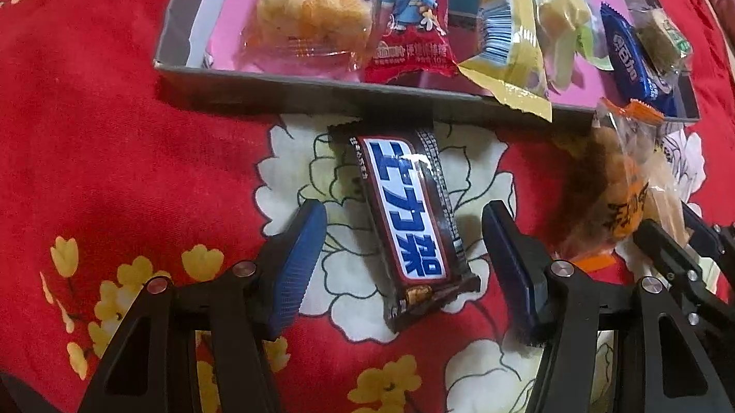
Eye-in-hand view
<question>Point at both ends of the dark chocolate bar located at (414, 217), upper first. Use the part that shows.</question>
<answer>(387, 113) and (442, 320)</answer>
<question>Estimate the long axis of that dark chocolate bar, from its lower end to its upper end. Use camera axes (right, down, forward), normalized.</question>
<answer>(-0.25, -0.96, -0.10)</answer>
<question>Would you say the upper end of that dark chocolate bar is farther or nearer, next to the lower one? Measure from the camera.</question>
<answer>Nearer</answer>
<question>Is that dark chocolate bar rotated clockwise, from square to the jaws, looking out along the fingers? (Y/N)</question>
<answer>N</answer>
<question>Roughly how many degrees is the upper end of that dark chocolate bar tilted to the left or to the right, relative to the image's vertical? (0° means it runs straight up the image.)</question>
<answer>To the left by 15°</answer>
